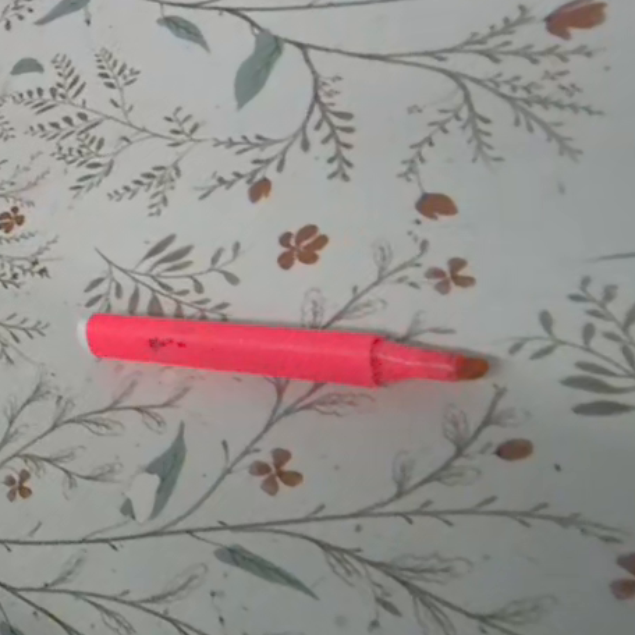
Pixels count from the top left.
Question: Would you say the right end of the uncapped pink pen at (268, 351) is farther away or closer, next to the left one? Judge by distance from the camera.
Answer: closer

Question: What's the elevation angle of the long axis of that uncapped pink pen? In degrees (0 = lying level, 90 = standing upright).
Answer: 1 degree

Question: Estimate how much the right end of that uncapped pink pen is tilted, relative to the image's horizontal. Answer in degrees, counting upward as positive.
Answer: -5

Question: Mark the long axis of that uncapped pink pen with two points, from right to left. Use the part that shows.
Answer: (489, 372) and (85, 334)

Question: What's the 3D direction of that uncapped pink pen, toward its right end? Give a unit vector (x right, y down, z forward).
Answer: [0.93, 0.04, -0.35]

